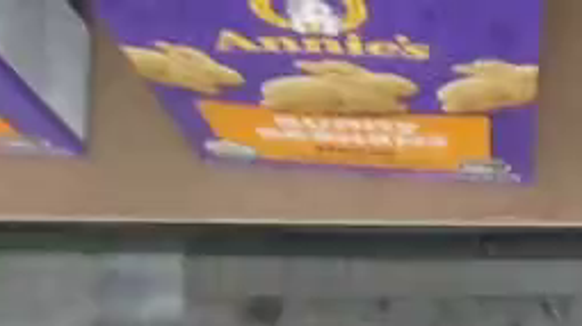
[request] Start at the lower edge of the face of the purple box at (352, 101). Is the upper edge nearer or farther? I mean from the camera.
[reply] Nearer
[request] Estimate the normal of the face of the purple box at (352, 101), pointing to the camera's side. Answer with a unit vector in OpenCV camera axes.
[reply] x=-0.07, y=0.96, z=-0.29
